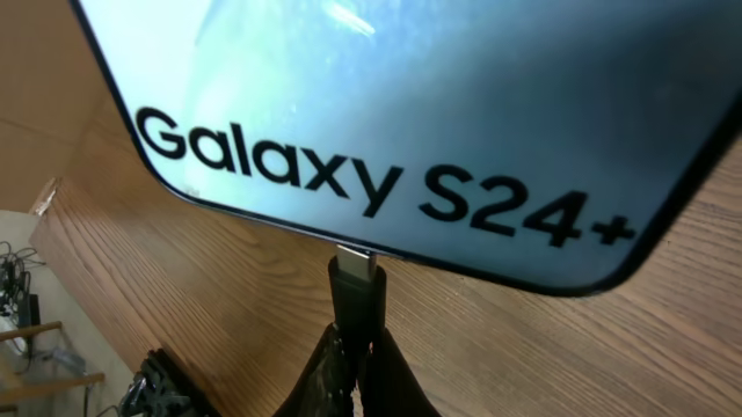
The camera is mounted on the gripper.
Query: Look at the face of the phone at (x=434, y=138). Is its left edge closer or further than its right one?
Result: Further.
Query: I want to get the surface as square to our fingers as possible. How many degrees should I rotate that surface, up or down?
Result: Turn it 13° up.
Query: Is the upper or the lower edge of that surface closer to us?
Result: The upper edge.
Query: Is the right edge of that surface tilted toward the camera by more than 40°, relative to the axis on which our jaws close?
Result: No.
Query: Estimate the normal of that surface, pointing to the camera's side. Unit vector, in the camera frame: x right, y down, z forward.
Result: x=-0.27, y=0.59, z=-0.76
